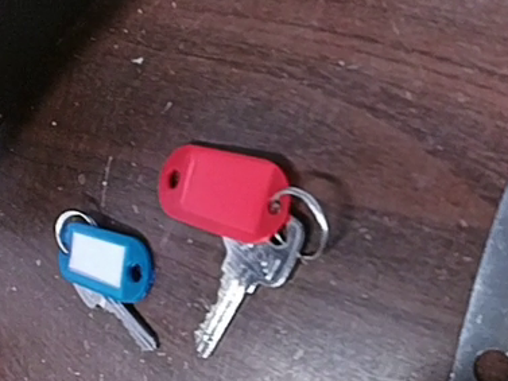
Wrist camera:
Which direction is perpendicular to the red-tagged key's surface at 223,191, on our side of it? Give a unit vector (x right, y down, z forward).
[-0.62, -0.12, -0.78]

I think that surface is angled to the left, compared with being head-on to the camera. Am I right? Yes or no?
Yes.

